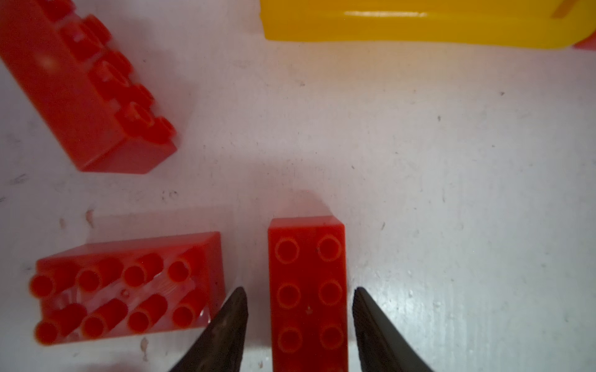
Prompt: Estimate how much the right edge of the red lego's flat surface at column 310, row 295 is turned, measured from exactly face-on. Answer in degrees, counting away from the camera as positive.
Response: 4

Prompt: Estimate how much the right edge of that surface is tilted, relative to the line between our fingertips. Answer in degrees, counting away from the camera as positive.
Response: 0

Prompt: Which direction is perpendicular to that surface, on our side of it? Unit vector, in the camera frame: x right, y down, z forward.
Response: [0.01, 0.00, -1.00]

